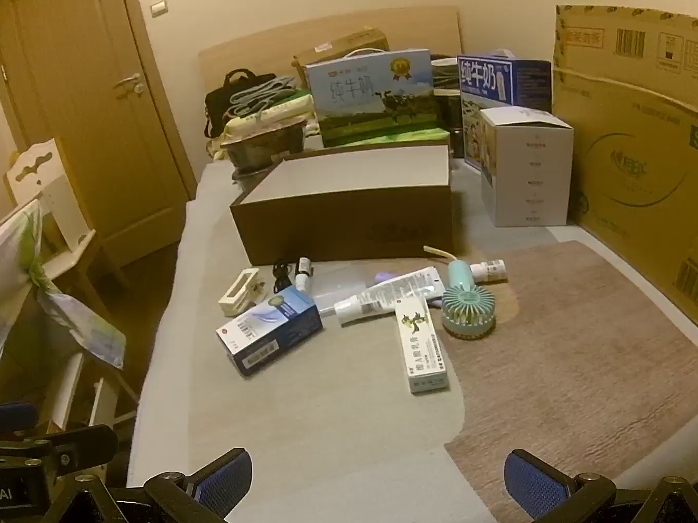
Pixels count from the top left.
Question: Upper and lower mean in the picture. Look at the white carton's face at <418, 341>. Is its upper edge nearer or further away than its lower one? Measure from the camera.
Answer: further away

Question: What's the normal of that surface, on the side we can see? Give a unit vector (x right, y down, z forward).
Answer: (-0.19, -0.83, -0.53)

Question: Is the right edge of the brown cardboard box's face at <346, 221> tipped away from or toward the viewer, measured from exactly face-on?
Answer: toward

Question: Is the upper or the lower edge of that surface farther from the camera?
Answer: lower

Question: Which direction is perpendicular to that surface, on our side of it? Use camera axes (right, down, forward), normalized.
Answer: (-0.20, 0.55, -0.81)

